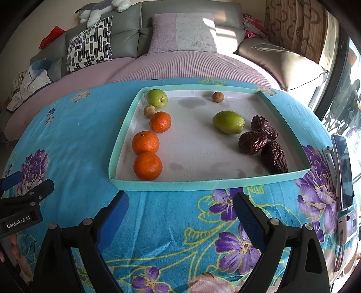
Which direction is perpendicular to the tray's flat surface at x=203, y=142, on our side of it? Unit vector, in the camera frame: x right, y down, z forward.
[-0.02, -0.64, -0.77]
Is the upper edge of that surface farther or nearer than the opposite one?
Farther
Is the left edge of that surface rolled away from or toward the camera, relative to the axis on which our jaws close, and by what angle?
2 deg away from the camera
